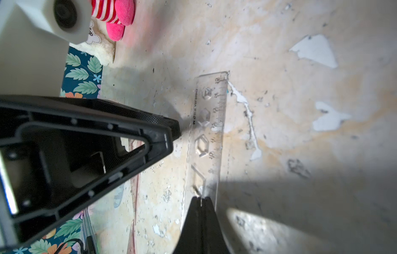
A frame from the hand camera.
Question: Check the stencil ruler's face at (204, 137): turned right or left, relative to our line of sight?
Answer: Left.

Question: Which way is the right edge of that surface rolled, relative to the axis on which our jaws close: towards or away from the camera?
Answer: Towards.

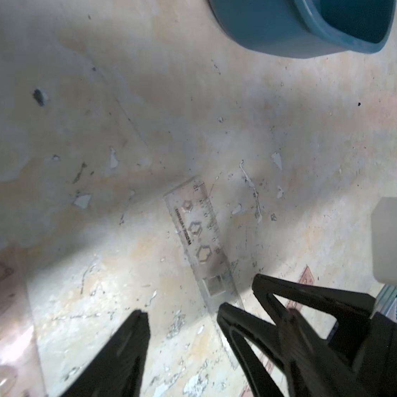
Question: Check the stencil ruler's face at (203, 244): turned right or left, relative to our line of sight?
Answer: Right.

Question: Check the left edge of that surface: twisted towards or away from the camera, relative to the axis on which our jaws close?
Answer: Towards.

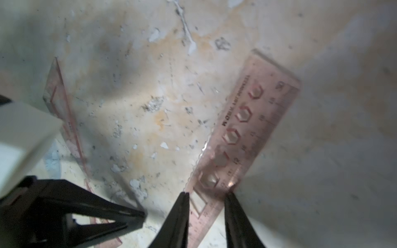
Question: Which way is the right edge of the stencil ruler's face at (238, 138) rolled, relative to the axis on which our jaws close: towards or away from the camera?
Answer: Towards.

